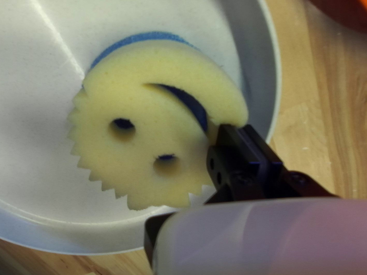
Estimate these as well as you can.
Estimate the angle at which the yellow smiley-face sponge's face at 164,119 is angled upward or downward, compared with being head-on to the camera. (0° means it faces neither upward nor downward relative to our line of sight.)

Down by 26°

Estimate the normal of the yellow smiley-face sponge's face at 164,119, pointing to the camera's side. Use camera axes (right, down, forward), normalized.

[0.01, 0.50, -0.87]

